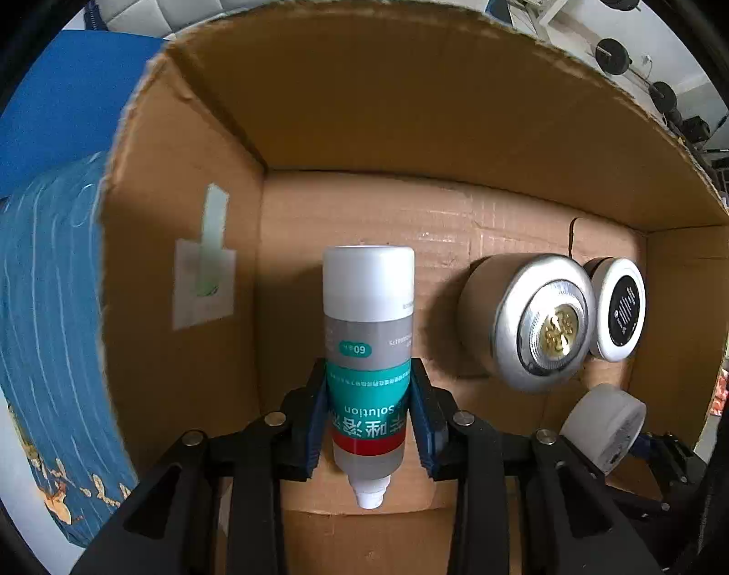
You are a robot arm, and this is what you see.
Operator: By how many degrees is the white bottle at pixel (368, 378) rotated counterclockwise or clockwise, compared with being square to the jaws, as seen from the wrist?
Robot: 1 deg counterclockwise
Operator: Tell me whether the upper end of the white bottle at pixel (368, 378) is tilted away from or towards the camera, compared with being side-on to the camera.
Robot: towards
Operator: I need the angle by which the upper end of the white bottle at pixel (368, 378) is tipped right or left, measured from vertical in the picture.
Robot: 0 deg
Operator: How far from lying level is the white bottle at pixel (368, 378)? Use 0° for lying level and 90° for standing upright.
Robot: 4 deg
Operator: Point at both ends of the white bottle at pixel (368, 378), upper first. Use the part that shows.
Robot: (367, 245) and (369, 508)
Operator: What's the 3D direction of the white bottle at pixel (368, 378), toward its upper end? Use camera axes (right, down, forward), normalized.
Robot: x=-0.01, y=-0.99, z=-0.16
